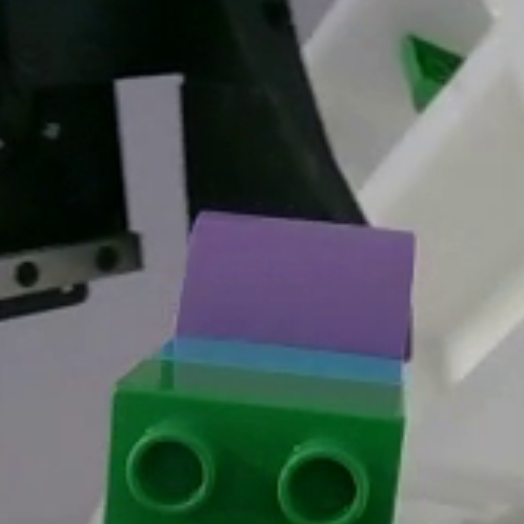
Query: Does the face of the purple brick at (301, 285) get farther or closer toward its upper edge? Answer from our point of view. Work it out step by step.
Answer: Normal (right, down, forward): x=0.04, y=-0.60, z=-0.80
Result: Farther
